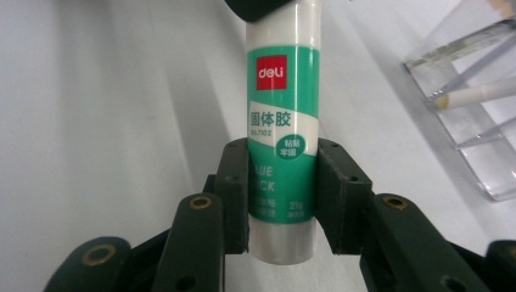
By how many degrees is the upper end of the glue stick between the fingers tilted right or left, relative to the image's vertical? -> right by 1 deg
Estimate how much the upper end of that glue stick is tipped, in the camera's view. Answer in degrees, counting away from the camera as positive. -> -5
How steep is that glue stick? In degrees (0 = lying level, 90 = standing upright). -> 33 deg
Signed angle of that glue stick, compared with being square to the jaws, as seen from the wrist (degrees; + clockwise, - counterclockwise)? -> 0
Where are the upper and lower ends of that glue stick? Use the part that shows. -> column 285, row 0 and column 280, row 264
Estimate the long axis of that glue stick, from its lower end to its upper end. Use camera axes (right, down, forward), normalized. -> [0.01, -0.99, -0.12]
